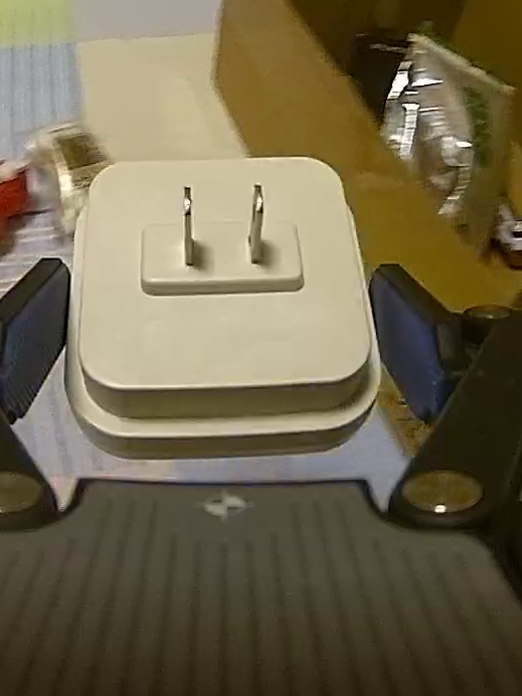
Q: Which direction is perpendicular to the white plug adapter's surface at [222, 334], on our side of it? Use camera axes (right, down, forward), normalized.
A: (0.05, -0.48, -0.88)
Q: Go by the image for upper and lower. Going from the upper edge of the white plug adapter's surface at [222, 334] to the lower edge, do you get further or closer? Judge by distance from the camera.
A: Closer.
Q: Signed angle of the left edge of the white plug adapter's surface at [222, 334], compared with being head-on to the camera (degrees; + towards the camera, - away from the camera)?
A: 1
